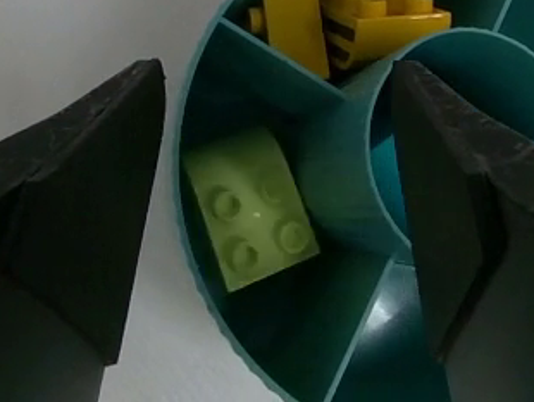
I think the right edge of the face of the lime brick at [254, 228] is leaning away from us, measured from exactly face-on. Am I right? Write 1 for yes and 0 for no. 1
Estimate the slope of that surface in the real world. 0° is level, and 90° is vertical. 6 degrees
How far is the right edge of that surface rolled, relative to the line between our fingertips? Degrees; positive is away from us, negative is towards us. 18
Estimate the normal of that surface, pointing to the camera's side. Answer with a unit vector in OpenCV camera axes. x=0.26, y=-0.11, z=-0.96
